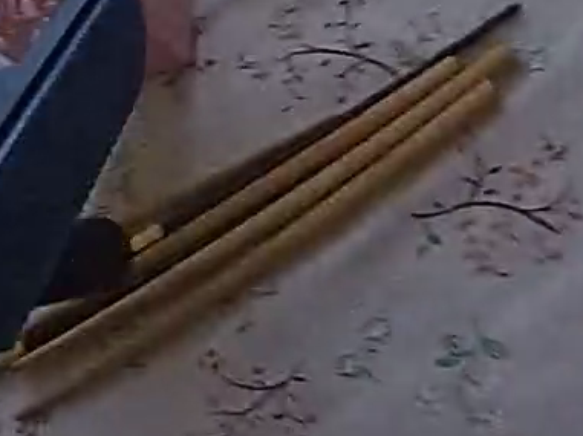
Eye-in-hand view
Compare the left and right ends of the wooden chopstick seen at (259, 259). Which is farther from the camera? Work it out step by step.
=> Ends: left (10, 405); right (499, 91)
Axis, right to left (right, down, forward): [-0.76, 0.54, 0.35]
Result: Left.
